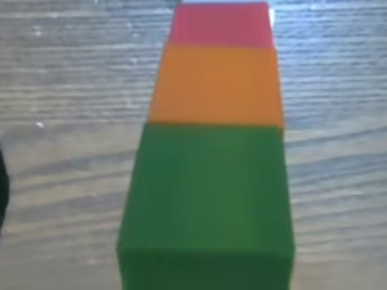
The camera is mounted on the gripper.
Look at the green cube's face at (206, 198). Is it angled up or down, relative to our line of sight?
Up.
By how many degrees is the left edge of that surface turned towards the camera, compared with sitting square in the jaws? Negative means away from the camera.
1
